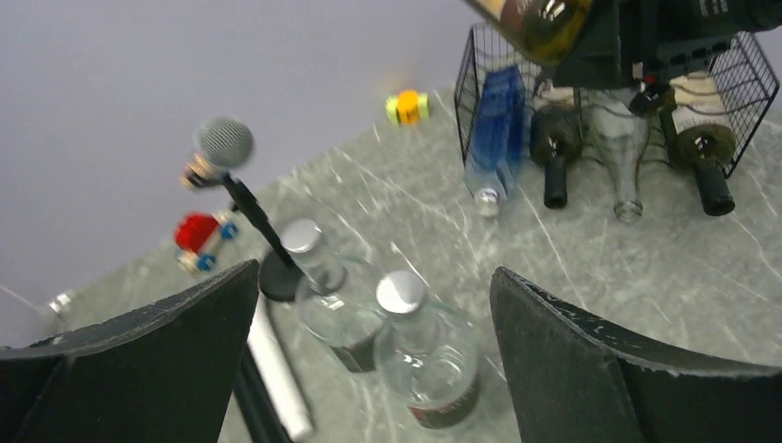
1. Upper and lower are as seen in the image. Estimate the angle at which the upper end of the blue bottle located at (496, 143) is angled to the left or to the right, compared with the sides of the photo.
right by 9°
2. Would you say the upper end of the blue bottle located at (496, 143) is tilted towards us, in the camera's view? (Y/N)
N
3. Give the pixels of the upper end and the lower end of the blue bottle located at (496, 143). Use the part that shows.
(509, 65) and (484, 216)
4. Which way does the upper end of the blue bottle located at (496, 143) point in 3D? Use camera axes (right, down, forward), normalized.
(0.25, -0.82, 0.51)
